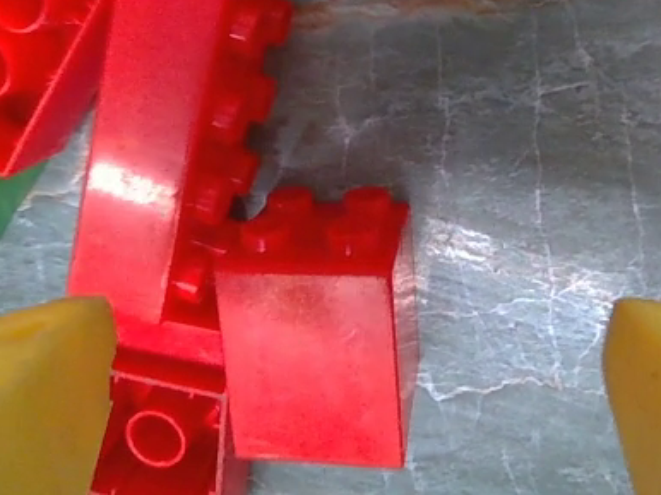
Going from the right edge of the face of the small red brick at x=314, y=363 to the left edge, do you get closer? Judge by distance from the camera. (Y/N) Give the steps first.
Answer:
Normal (right, down, forward): x=-0.21, y=0.46, z=-0.86
Result: N
